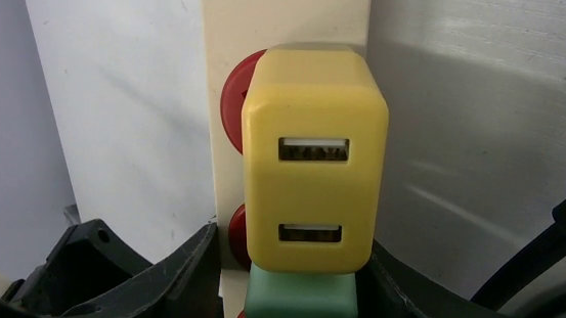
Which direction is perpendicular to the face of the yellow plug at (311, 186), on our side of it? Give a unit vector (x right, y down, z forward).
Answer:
[-0.06, 0.38, -0.92]
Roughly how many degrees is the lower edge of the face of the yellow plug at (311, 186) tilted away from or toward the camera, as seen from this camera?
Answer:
away by 26°
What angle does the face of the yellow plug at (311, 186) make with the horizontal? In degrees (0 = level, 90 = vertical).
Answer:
43°
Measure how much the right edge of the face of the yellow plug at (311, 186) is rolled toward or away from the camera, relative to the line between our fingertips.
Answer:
toward by 3°
